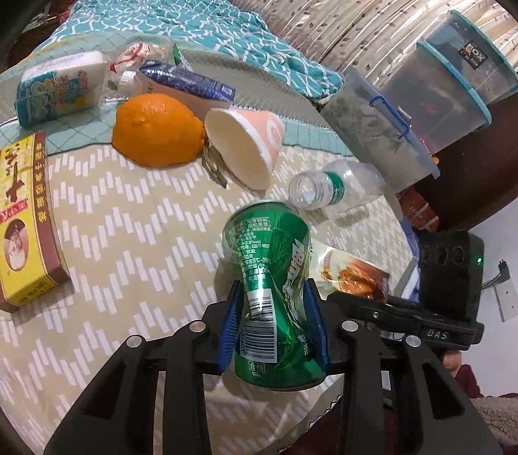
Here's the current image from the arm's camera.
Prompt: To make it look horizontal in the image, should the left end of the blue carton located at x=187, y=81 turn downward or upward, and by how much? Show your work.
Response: Ends: left x=139, y=68; right x=234, y=98
Result: Turn it down by 17°

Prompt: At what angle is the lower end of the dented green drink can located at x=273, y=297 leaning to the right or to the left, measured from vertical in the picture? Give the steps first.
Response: Ends: lower x=276, y=392; upper x=271, y=200
Result: Right by 1°

